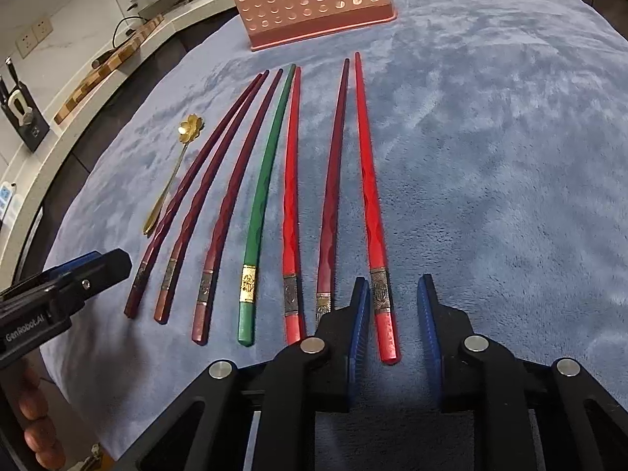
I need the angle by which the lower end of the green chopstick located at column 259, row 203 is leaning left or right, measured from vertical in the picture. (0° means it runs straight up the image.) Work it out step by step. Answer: Ends: lower column 245, row 346; upper column 294, row 64
Result: 10° left
